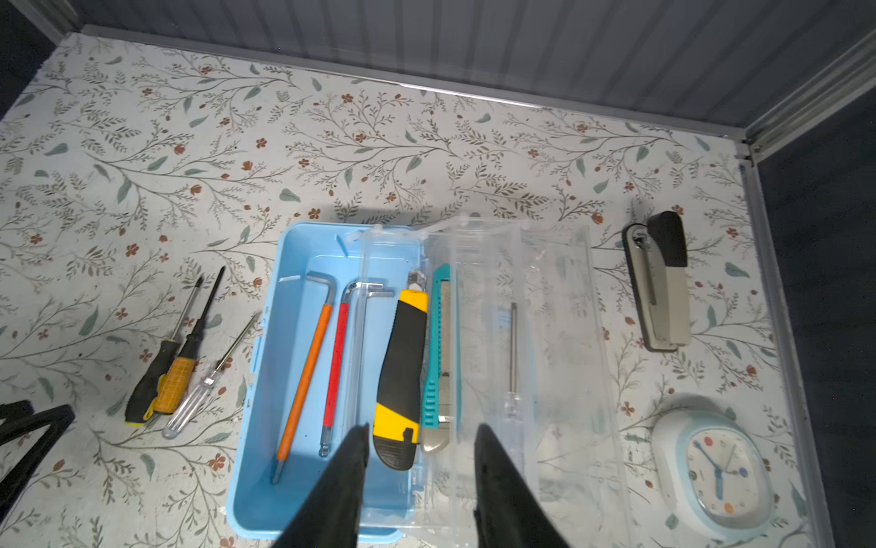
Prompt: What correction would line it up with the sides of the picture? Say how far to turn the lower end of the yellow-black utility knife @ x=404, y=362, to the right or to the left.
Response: turn it 8° right

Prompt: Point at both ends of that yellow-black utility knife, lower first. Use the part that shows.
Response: x=389, y=470 and x=416, y=270

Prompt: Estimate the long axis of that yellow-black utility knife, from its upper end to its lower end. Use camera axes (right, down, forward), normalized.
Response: x=-0.10, y=0.92, z=-0.38

